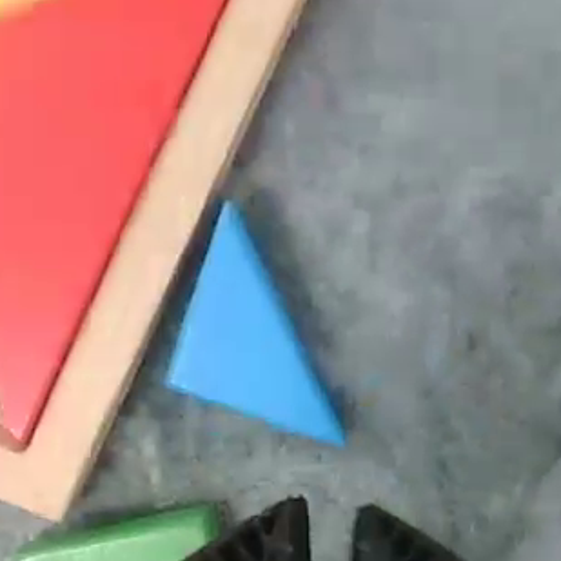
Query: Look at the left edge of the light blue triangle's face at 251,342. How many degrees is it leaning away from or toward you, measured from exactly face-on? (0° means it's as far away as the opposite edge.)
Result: 6 deg away
